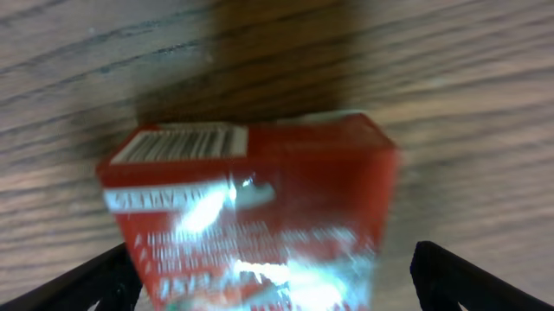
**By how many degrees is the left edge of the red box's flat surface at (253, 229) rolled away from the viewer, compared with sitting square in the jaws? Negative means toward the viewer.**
-4

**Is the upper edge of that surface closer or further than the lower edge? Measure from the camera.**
Closer.

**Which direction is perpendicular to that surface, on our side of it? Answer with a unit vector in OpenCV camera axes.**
x=0.06, y=0.40, z=-0.91

